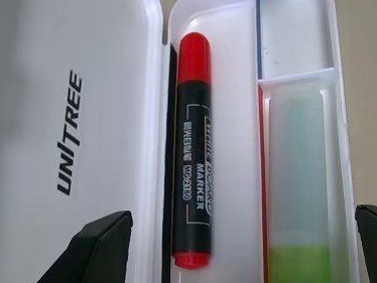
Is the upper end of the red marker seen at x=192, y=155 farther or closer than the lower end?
Farther.
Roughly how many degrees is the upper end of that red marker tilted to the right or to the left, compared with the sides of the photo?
Left by 1°.
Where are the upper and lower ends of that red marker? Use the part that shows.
x=191, y=33 and x=194, y=269
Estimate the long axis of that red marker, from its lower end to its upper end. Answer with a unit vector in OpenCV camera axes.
x=0.00, y=-0.90, z=0.43
